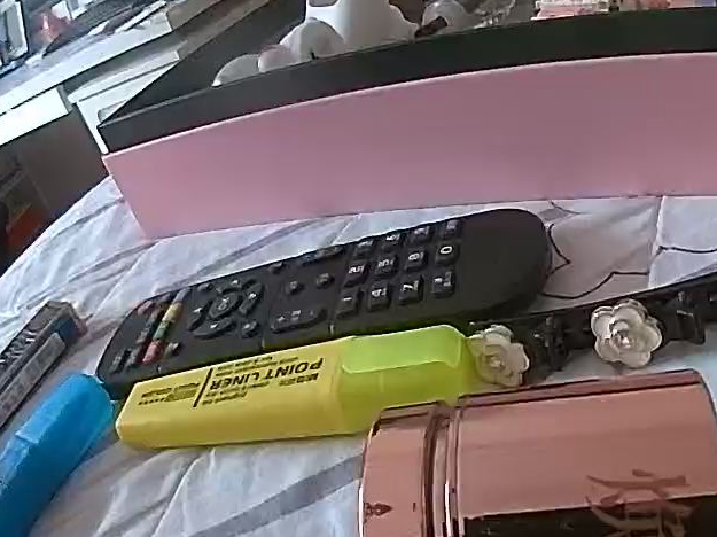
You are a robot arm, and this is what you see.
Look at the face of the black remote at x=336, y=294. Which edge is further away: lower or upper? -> the upper edge
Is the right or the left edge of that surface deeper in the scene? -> the left edge
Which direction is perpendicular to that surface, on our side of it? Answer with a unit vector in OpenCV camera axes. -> x=-0.37, y=-0.77, z=-0.52
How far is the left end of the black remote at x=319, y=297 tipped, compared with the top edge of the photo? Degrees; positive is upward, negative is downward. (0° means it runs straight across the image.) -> -12
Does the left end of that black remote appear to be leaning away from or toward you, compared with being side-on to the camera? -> away from me
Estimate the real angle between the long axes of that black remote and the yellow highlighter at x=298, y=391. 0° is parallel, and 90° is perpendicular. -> 1°
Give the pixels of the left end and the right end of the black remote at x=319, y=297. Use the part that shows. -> x=91, y=351 and x=551, y=253
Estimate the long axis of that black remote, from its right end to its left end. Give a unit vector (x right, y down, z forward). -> x=-0.90, y=0.18, z=0.38
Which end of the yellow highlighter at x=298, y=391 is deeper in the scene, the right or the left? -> the left end
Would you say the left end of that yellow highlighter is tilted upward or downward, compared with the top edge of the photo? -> downward
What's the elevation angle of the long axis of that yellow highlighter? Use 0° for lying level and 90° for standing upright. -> 1°
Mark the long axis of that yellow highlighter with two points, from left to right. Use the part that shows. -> x=115, y=425 and x=484, y=358
